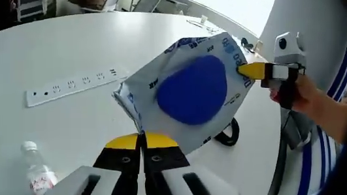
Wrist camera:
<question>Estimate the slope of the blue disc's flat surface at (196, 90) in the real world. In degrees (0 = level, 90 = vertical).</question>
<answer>45 degrees</answer>
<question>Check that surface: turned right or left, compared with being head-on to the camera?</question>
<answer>Right</answer>
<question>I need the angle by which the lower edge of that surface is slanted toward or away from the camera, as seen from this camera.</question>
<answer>2 degrees away</answer>
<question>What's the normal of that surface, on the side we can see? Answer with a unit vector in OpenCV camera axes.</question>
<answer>(0.40, 0.08, -0.91)</answer>
